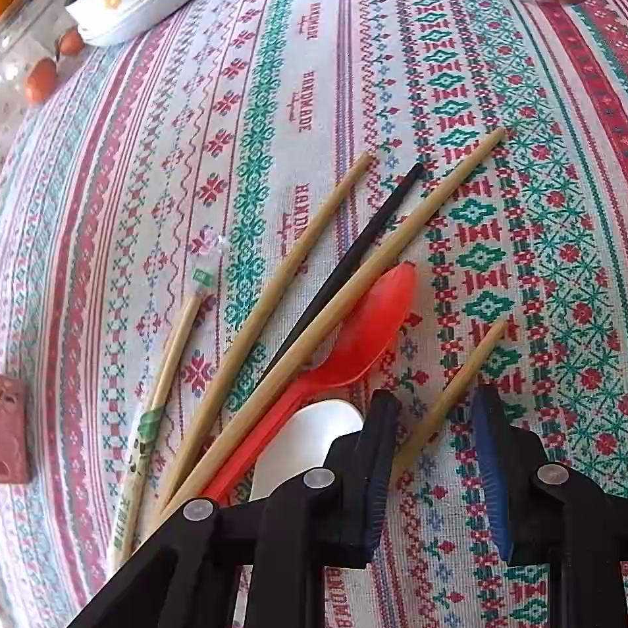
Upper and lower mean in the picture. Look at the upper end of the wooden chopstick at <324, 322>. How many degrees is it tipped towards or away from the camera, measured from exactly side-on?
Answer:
towards the camera by 1°
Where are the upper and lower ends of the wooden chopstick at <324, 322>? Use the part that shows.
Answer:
<504, 129> and <163, 526>
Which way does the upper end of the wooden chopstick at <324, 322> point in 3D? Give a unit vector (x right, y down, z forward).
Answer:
(0.66, -0.75, -0.02)
